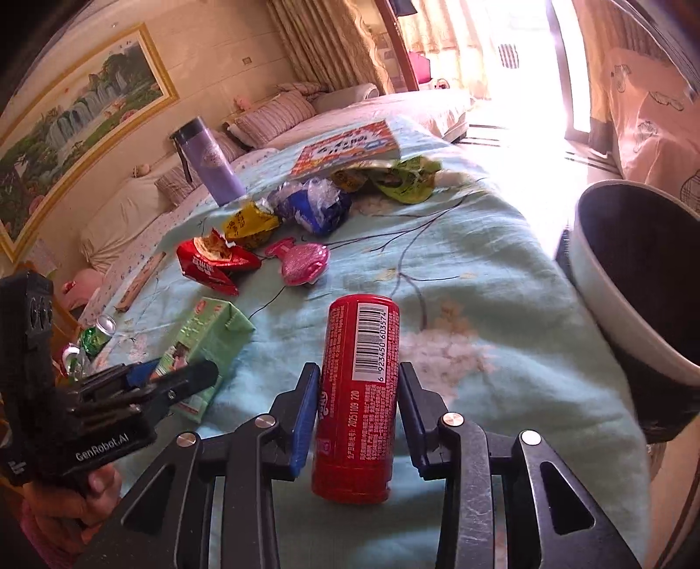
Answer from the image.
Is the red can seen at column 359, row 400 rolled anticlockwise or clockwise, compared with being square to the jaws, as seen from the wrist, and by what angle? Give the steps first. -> Ends: upper column 366, row 293; lower column 352, row 504
Axis, lower to upper (right, down, forward): [0.07, -0.93, 0.37]
Fingers: [0.02, -0.20, 0.98]
Result: 4 degrees clockwise
